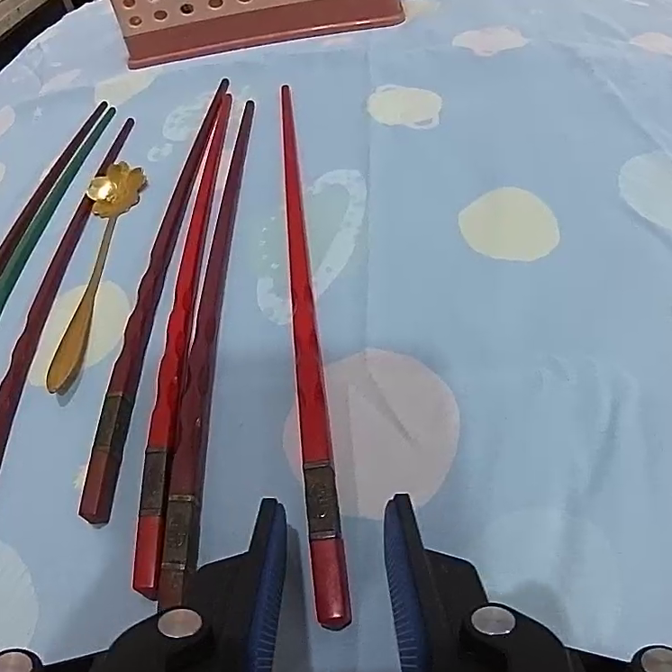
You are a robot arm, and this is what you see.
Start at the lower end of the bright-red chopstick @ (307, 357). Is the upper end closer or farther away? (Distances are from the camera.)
Farther away

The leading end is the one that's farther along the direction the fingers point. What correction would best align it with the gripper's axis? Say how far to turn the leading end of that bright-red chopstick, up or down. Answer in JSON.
{"turn": "down", "degrees": 42}

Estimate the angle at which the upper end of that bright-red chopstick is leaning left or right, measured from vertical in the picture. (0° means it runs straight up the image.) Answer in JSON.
{"direction": "left", "degrees": 5}

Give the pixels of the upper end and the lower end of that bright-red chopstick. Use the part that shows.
(284, 86) and (335, 629)

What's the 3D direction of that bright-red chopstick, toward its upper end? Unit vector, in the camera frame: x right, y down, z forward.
[-0.10, -0.78, 0.61]

